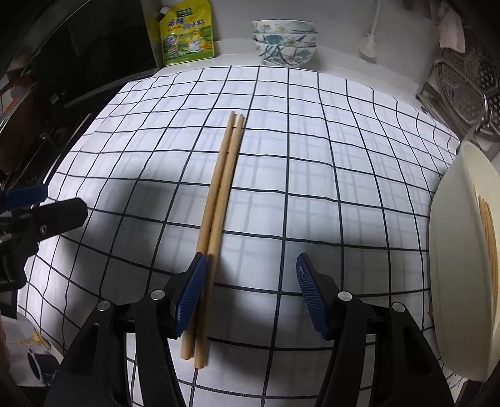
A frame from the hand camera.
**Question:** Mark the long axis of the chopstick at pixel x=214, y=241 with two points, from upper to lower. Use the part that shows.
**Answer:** x=241, y=115 and x=198, y=368

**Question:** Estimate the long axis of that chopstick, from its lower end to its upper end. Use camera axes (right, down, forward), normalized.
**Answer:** x=0.10, y=-0.87, z=0.49

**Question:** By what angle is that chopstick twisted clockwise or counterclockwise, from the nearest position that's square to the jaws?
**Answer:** 8° clockwise

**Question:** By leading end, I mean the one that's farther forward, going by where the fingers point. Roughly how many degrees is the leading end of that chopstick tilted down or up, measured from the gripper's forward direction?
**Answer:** 49° up

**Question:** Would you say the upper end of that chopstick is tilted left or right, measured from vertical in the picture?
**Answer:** Right

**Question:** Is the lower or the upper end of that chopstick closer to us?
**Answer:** The lower end

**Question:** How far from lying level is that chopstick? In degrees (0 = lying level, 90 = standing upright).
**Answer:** 0°

